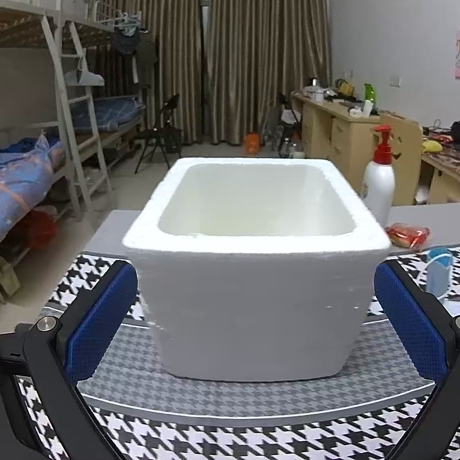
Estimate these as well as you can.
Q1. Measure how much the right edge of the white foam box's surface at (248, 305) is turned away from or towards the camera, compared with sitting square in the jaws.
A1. 0°

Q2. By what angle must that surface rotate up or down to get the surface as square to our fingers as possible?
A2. Turn it 5° up

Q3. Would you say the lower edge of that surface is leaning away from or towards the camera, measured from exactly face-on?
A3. Away from the camera

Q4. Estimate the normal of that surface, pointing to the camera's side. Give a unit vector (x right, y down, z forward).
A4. (-0.07, 0.52, -0.85)

